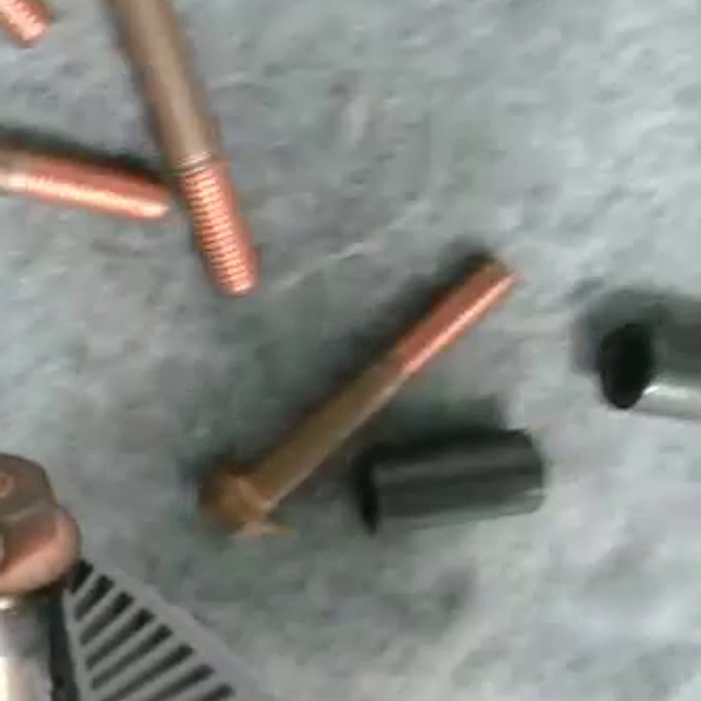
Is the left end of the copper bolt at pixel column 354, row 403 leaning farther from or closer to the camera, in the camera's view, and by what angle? closer to the camera by 1 degree
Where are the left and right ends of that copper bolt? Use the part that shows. column 216, row 524 and column 508, row 269
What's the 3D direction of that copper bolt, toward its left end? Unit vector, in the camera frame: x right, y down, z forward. [-0.73, 0.68, -0.05]
